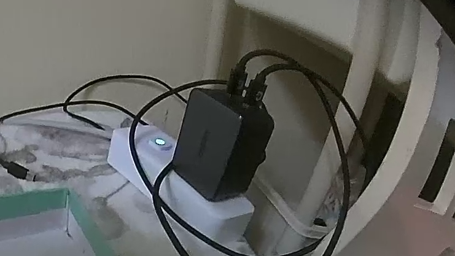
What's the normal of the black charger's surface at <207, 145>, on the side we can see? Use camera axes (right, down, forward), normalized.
(-0.55, 0.10, -0.83)
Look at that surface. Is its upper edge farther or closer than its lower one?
closer
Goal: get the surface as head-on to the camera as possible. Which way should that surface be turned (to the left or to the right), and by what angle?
turn it 37 degrees right
